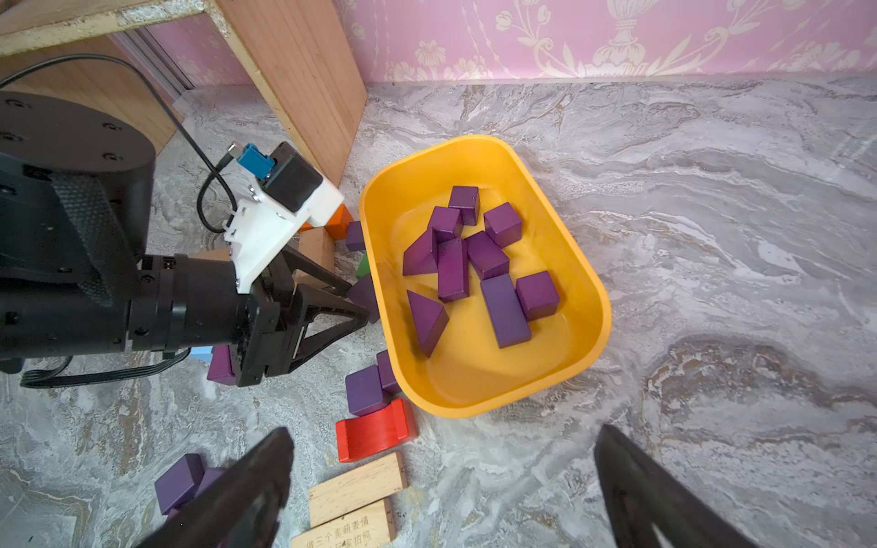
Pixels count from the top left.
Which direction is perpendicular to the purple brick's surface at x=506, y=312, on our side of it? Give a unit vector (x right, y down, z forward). (-0.20, -0.49, -0.85)
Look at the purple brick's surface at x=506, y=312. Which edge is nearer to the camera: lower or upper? the lower edge
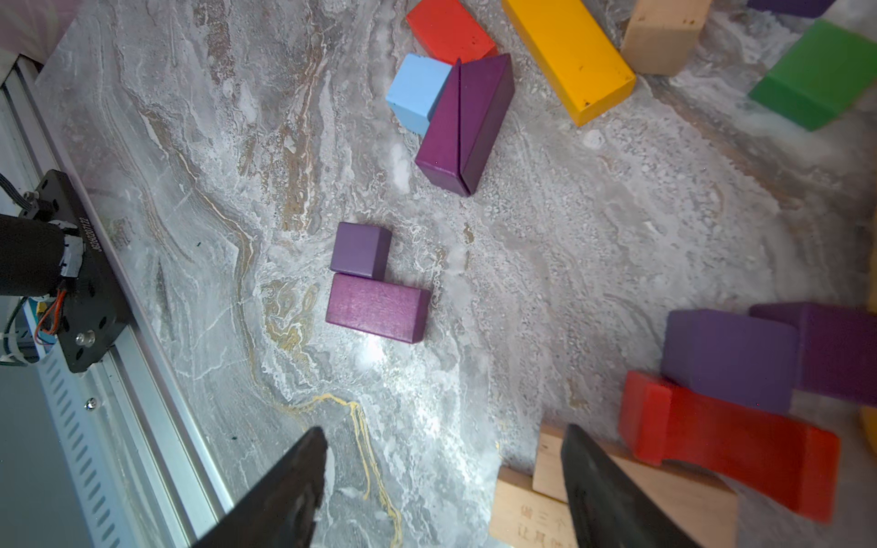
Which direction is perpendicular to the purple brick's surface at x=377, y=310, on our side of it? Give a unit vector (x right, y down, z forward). (-0.29, -0.13, -0.95)
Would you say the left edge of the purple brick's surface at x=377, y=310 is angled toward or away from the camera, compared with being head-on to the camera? away from the camera
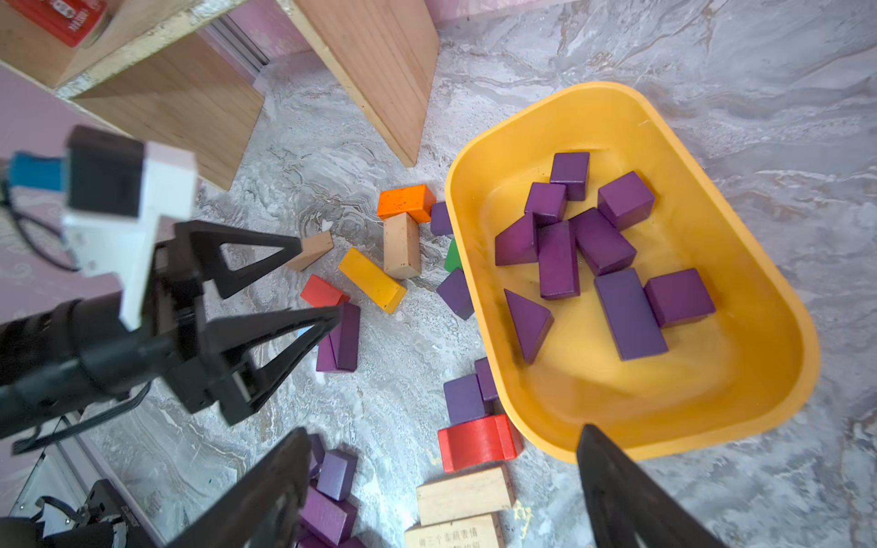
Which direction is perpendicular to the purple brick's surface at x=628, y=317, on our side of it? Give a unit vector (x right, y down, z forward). (-0.42, -0.32, -0.85)
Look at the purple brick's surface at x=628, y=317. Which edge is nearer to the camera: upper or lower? the lower edge
